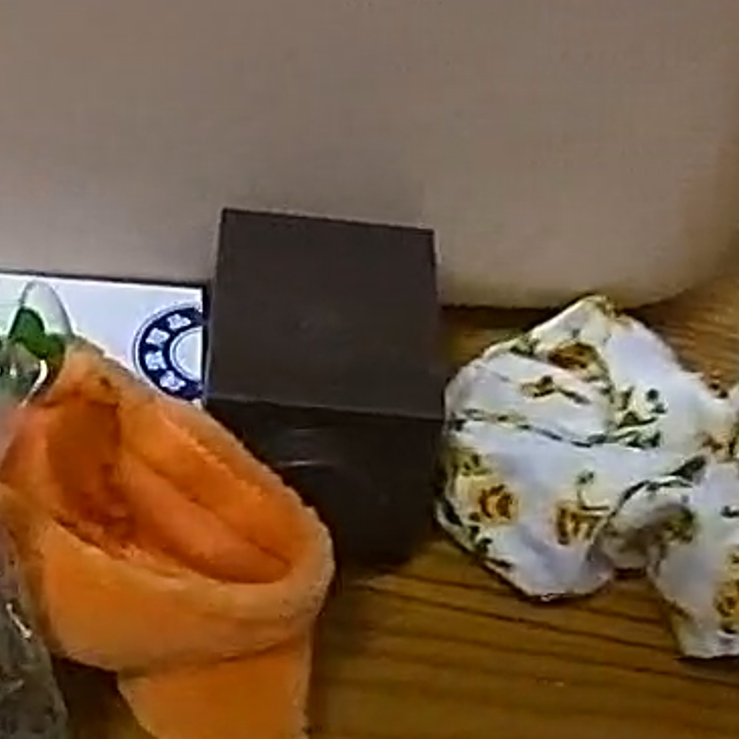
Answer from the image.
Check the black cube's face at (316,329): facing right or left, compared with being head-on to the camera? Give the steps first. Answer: Normal (right, down, forward): [0.16, -0.70, -0.70]
Result: right
